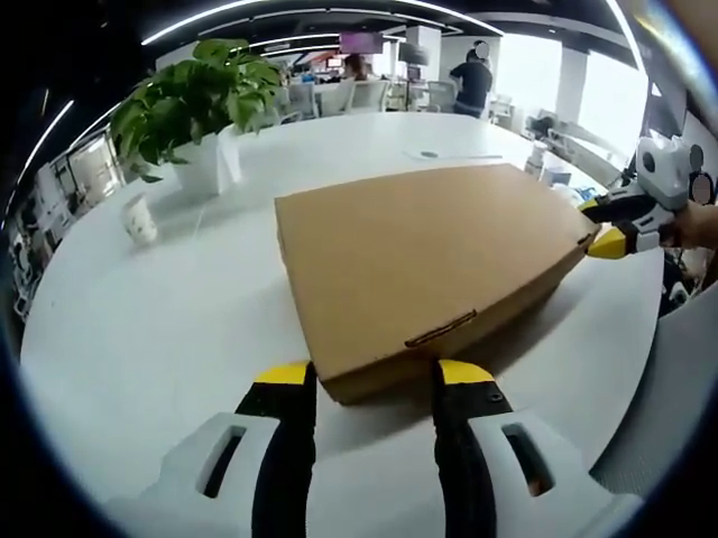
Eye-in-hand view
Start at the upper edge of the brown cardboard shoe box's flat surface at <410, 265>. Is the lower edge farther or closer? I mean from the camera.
closer
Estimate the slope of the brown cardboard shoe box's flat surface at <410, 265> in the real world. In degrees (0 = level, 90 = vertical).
1 degree
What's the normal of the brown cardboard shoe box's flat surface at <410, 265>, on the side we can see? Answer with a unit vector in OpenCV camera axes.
x=-0.04, y=-0.66, z=-0.75
